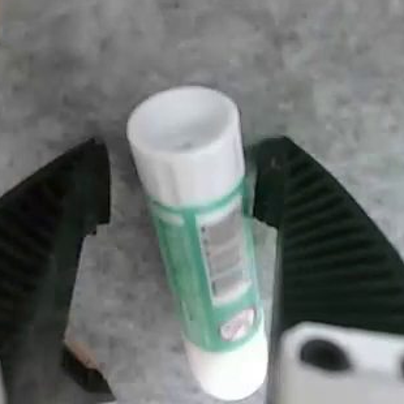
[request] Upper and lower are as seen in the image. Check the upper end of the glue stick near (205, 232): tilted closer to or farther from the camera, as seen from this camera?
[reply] Closer to the camera.
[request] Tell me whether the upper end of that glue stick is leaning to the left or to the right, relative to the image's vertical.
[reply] To the left.
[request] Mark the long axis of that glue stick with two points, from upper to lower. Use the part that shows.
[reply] (179, 87) and (235, 400)
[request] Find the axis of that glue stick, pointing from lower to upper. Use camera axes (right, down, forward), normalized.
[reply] [-0.12, -0.72, -0.68]
